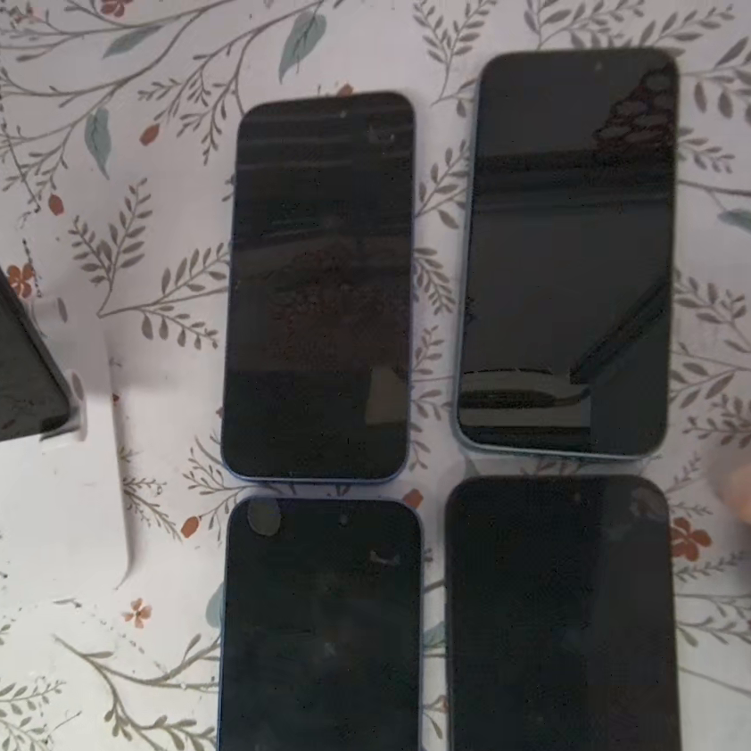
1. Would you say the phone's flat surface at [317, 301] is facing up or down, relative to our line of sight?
Up.
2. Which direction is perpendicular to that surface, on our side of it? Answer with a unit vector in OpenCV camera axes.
(0.05, -0.33, -0.94)
